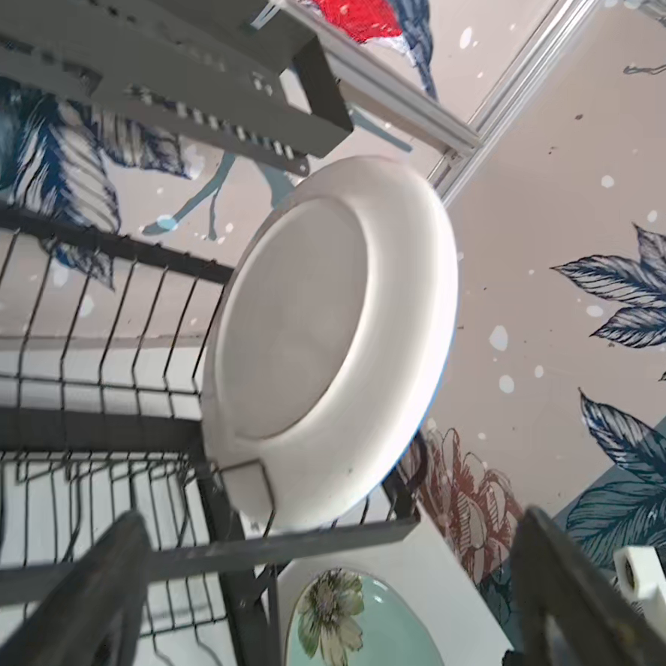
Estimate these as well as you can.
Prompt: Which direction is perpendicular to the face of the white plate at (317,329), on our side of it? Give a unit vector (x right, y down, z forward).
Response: (-0.70, -0.31, -0.65)

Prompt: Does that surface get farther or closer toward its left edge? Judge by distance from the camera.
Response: farther

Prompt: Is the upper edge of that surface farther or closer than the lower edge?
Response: farther

